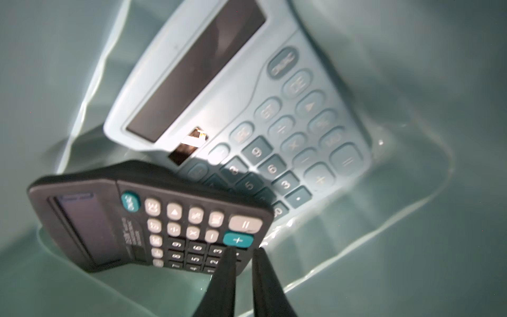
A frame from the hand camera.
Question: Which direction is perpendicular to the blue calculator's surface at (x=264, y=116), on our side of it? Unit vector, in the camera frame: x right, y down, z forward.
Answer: x=0.05, y=0.50, z=-0.86

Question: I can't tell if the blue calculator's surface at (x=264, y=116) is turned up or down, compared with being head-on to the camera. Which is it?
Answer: Down

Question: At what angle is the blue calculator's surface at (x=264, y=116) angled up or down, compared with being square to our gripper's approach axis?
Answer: 3° down

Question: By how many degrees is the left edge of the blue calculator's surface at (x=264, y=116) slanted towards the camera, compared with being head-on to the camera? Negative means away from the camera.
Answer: 6

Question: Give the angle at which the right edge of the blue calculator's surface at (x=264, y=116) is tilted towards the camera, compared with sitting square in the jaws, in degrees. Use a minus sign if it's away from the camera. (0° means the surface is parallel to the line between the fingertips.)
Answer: -1

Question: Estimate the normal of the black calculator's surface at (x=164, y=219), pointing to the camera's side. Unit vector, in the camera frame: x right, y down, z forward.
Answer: x=0.06, y=0.53, z=-0.85

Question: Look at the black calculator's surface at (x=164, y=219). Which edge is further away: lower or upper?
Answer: Lower

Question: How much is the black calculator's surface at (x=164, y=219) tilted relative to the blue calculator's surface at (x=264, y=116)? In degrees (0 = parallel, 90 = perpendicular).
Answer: 2°

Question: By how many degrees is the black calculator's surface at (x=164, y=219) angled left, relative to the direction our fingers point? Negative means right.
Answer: -2

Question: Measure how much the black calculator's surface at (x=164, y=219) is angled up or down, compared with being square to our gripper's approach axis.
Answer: 4° down

